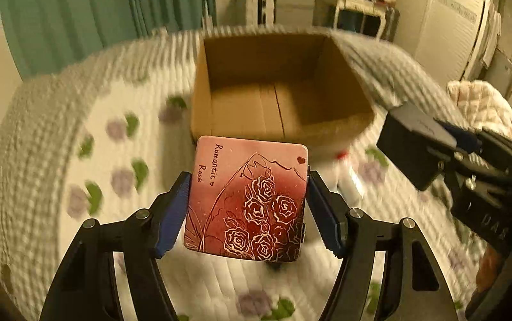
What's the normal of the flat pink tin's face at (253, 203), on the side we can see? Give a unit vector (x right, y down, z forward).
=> x=-0.01, y=-0.24, z=-0.97
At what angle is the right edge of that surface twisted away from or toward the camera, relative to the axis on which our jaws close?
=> 4° toward the camera
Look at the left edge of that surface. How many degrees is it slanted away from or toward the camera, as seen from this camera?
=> 2° away from the camera
